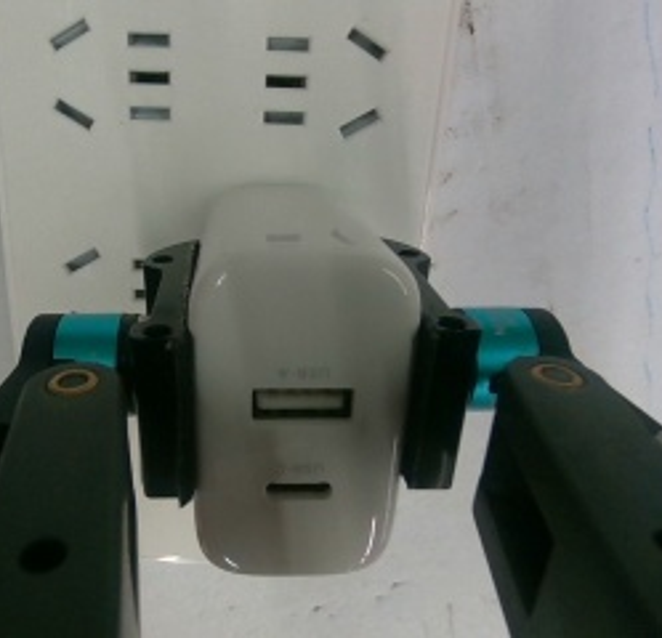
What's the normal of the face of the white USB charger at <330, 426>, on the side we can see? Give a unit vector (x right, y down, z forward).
x=0.16, y=0.33, z=-0.93
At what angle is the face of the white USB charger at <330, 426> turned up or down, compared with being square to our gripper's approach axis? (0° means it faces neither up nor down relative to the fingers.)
1 deg down
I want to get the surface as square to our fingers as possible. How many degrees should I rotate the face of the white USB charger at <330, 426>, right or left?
0 deg
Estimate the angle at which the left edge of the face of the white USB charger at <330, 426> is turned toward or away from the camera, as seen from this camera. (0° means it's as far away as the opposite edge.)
10 deg toward the camera
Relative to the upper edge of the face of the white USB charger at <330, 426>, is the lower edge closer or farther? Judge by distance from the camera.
Farther
